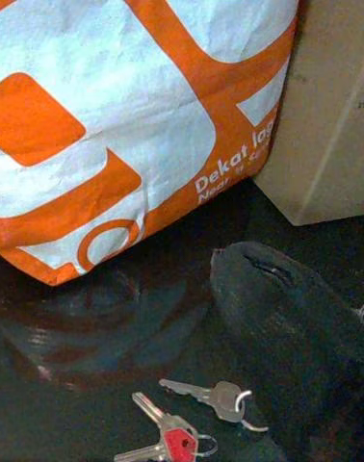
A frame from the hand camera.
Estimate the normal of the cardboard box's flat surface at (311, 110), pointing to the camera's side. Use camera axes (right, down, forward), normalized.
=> x=-0.90, y=0.25, z=-0.37
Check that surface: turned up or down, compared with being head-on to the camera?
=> down
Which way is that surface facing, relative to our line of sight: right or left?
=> left
